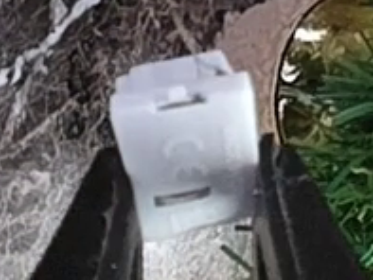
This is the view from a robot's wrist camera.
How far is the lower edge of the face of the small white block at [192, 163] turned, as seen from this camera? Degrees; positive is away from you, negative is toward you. 33
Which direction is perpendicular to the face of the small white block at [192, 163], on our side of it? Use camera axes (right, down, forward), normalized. [0.13, 0.51, -0.85]
